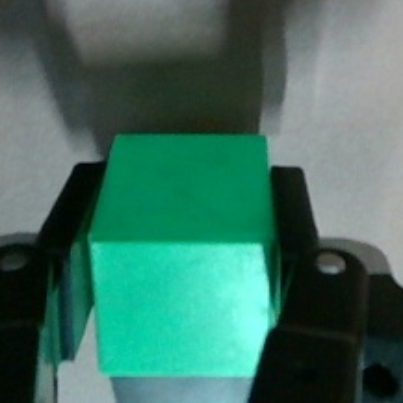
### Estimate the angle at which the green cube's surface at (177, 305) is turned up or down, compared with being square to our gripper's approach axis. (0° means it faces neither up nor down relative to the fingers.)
10 degrees down

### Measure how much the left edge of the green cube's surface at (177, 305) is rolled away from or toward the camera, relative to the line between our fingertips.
1 degree toward the camera

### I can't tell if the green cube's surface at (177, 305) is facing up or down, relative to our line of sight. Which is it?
down

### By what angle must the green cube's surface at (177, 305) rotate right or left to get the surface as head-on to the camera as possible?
turn it 3 degrees right

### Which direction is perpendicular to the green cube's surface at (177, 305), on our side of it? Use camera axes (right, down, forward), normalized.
[-0.02, 0.55, -0.84]

